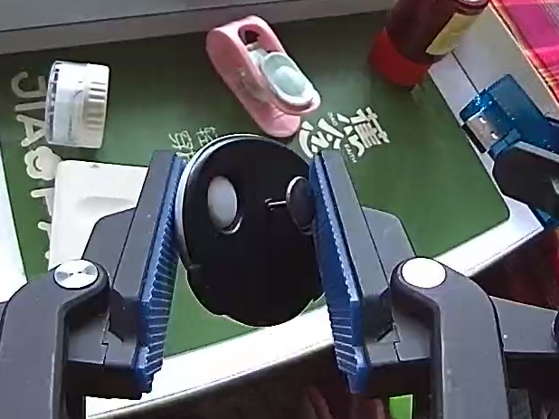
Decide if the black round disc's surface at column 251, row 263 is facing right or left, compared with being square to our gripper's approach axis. Right.
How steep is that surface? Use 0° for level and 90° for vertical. 34 deg.
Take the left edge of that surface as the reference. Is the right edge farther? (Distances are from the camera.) Yep.
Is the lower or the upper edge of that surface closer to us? The upper edge.
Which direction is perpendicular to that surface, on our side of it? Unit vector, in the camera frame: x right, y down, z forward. (0.50, 0.16, -0.85)
